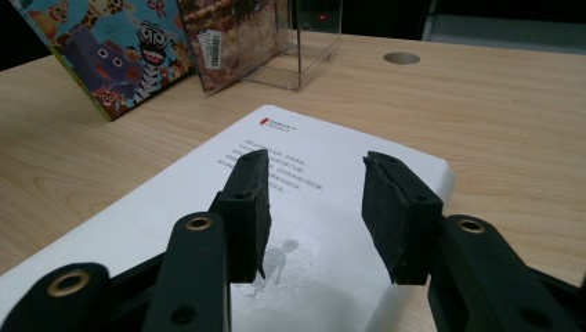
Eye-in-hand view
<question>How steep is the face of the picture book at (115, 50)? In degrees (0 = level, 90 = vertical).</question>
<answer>68 deg.</answer>
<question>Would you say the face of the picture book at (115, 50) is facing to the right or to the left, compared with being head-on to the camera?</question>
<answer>To the right.</answer>
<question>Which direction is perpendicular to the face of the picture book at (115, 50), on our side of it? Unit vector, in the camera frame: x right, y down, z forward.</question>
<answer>(0.81, -0.06, -0.59)</answer>
